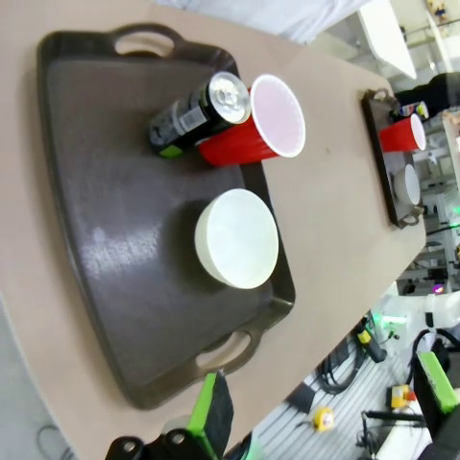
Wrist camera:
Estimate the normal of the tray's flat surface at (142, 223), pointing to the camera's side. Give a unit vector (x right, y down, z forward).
(0.68, -0.13, -0.72)
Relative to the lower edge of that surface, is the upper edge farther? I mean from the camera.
Yes.
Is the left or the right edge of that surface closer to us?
Left.
